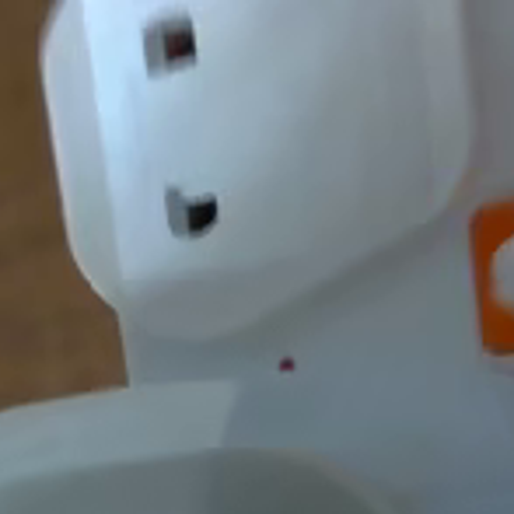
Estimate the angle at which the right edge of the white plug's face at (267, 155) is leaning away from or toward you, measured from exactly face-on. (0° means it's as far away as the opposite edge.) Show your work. Normal (right, down, forward): (-0.33, -0.07, -0.94)
Result: Toward by 19 deg.
